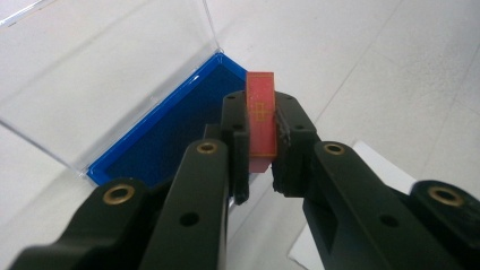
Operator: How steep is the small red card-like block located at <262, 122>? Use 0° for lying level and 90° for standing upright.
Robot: 9 degrees
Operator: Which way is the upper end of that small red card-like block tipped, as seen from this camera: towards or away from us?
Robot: away
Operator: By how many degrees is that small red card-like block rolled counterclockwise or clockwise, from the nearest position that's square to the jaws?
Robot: 3 degrees CCW
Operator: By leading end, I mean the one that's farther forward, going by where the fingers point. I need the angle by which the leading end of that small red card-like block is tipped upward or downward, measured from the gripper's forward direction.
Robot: 59 degrees up
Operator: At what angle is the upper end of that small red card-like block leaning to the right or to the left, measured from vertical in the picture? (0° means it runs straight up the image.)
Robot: 4 degrees left
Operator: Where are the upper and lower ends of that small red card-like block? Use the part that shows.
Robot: <258, 72> and <265, 172>
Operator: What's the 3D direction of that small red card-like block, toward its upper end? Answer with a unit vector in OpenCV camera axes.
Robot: (-0.05, -0.97, 0.23)
